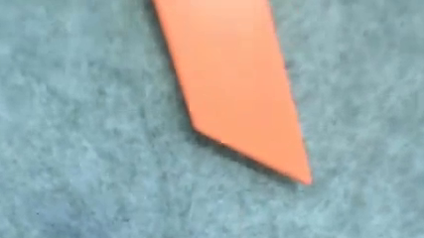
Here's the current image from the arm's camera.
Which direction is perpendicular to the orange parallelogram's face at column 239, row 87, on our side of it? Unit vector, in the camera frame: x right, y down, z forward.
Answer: (0.12, 0.05, -0.99)
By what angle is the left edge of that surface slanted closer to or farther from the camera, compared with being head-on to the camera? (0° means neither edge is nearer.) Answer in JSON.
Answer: {"direction": "closer", "degrees": 10}
